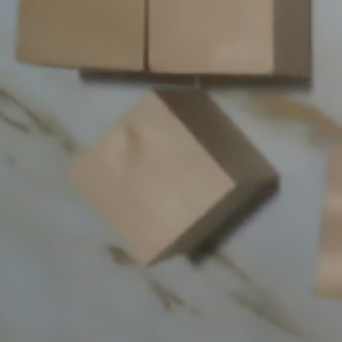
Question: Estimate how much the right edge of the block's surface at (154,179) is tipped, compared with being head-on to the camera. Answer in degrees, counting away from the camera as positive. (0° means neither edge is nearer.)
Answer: -24

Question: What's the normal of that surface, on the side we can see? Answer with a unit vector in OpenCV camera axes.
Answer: [-0.40, 0.07, -0.92]

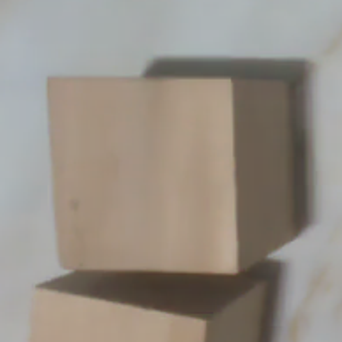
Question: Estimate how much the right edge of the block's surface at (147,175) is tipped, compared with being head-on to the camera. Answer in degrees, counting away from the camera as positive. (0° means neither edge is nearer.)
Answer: -27

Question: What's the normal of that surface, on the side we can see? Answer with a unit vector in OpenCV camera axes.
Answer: [-0.43, 0.13, -0.89]

